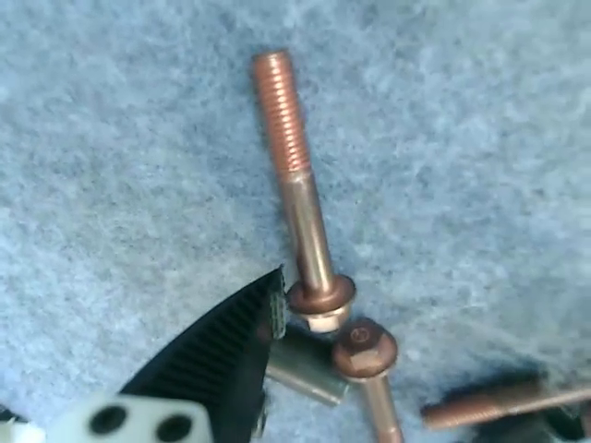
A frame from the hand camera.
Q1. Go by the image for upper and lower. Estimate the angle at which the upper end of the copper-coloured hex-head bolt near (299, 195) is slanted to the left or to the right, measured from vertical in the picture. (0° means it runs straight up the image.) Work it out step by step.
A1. Ends: upper (269, 52); lower (328, 331)
Result: 12° left

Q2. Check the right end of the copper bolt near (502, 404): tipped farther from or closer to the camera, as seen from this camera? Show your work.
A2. Ends: right (590, 387); left (422, 418)
Axis, left to right (right, down, forward): [0.74, -0.41, -0.54]
Result: closer

